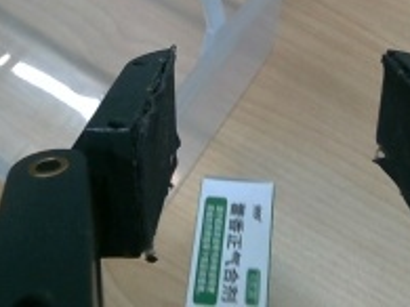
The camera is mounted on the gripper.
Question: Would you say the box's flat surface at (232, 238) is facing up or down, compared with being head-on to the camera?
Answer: up

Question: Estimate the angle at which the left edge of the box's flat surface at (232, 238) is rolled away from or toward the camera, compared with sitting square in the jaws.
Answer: 2 deg away

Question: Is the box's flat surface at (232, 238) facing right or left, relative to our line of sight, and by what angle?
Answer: 3 deg left

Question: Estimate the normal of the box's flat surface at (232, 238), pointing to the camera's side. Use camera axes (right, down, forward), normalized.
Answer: (-0.10, -0.36, -0.93)

